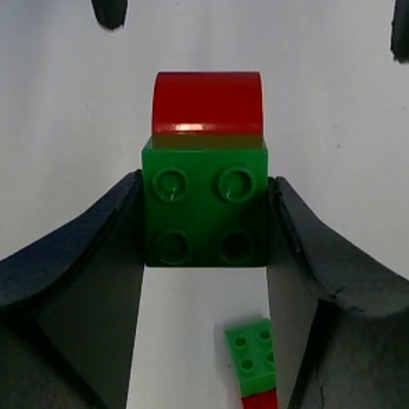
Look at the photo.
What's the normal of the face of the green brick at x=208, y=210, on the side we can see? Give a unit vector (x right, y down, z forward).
x=-0.05, y=0.25, z=-0.97
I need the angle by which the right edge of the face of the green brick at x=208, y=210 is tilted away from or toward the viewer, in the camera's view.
Toward the viewer by 2°.
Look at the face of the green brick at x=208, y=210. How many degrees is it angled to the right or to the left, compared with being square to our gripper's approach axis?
0°.
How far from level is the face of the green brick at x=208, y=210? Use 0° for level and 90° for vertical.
30°.
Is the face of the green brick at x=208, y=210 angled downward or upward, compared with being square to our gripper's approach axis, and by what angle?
Upward by 45°.
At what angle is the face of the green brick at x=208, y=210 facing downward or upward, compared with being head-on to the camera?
Downward by 15°.
